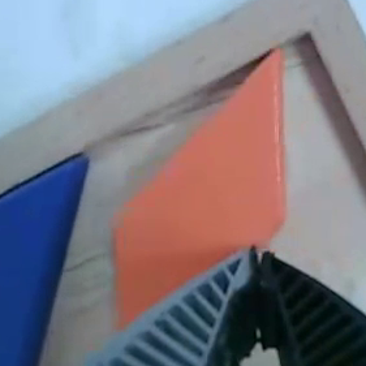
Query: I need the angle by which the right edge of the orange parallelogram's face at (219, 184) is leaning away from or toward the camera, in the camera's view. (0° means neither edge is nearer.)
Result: 7° toward.
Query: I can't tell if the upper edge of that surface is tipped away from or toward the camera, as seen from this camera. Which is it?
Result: Toward.
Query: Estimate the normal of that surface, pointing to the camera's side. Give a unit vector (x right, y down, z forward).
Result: [-0.17, 0.32, -0.93]
